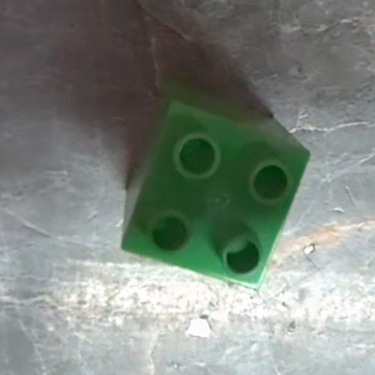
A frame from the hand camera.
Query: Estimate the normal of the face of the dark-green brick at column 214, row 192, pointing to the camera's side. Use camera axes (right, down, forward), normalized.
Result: (0.05, 0.26, -0.96)
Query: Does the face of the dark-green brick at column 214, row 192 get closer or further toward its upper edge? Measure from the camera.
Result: closer
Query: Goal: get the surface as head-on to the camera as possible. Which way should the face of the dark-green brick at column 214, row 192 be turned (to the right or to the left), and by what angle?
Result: turn it left by 6°
